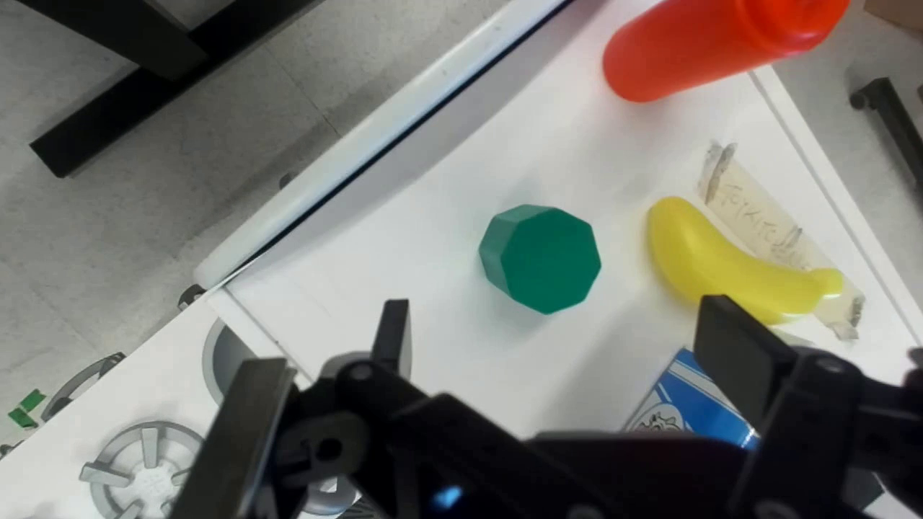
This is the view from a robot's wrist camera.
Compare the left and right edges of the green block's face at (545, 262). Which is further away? right
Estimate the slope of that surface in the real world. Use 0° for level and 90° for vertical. 3 deg
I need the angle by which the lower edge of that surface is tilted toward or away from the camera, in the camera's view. 7 deg away
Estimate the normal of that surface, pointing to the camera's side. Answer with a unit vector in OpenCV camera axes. (0.20, 0.11, -0.97)
